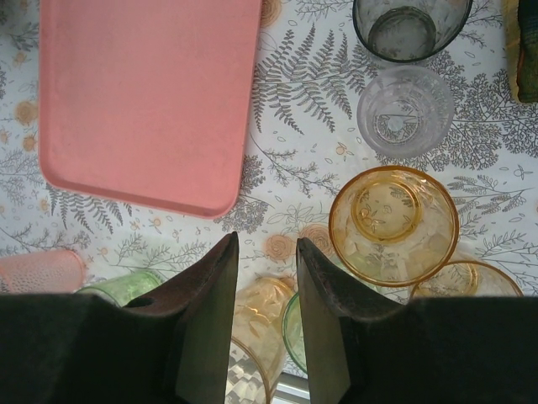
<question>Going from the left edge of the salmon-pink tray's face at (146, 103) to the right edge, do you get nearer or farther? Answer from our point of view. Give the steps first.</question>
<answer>Normal (right, down, forward): (-0.29, 0.12, -0.95)
Result: nearer</answer>
